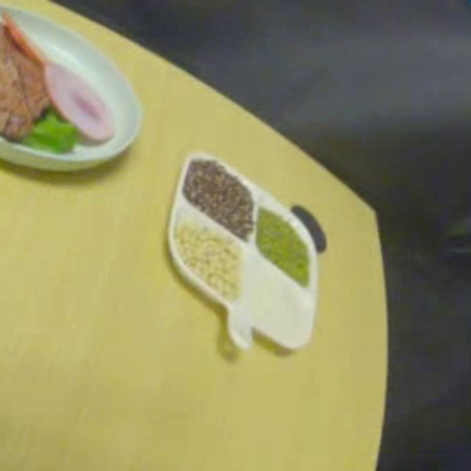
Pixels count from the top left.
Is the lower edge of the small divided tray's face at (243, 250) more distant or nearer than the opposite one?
Nearer.
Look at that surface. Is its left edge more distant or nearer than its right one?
Nearer.
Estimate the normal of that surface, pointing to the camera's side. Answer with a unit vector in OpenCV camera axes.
x=0.63, y=-0.49, z=-0.60
